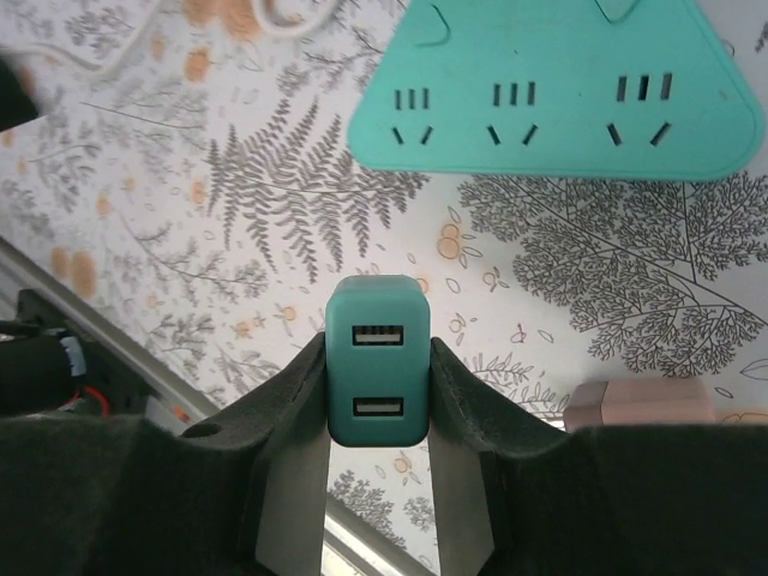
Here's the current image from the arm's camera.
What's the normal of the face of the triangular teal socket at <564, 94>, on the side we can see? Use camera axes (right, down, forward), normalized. (-0.52, 0.27, -0.81)
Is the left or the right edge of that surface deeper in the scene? Left
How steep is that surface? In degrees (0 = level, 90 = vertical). 11°
